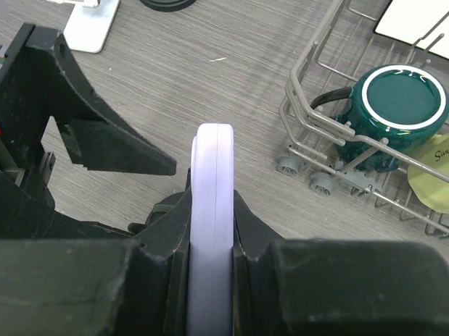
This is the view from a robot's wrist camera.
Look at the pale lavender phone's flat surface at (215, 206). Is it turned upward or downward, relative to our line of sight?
upward
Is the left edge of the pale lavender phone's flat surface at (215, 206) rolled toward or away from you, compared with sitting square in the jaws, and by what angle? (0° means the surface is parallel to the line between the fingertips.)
toward me by 5 deg
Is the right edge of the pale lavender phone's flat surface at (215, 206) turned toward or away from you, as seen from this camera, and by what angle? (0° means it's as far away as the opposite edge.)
away from me by 5 deg
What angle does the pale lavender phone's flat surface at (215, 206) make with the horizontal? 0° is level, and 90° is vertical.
11 deg
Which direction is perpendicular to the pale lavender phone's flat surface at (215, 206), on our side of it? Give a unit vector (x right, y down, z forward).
[0.11, -0.40, -0.91]
